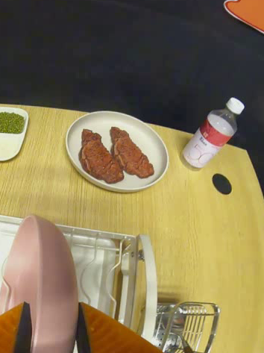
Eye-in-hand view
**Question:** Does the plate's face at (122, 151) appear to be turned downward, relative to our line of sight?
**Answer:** Nope.

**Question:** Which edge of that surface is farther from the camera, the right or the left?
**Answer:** Right.

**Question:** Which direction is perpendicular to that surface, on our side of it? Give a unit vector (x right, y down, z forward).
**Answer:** x=0.31, y=-0.52, z=-0.80

